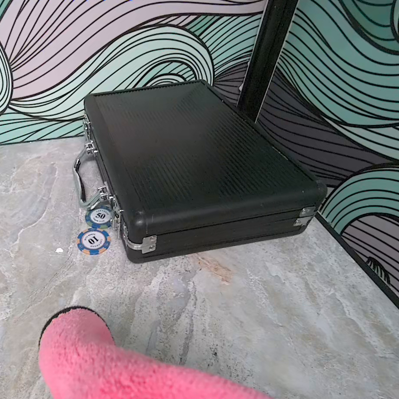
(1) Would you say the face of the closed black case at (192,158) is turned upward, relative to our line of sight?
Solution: yes
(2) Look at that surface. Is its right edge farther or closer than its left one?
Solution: farther
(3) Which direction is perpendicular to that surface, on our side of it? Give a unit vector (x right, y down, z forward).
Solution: [0.20, -0.79, -0.58]
